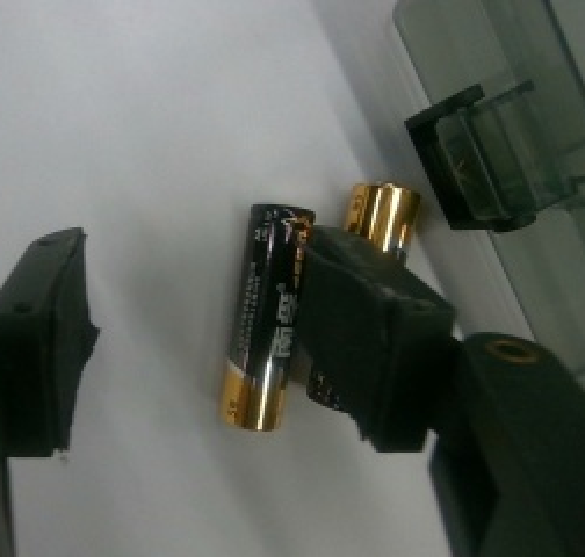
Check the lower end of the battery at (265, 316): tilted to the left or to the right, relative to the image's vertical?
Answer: left
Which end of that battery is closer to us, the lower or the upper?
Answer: upper
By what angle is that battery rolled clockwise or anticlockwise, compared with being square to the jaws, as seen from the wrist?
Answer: 7° clockwise
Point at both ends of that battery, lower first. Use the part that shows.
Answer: (246, 428) and (283, 205)
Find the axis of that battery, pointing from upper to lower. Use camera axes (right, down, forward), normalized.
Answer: (-0.16, 0.98, 0.11)
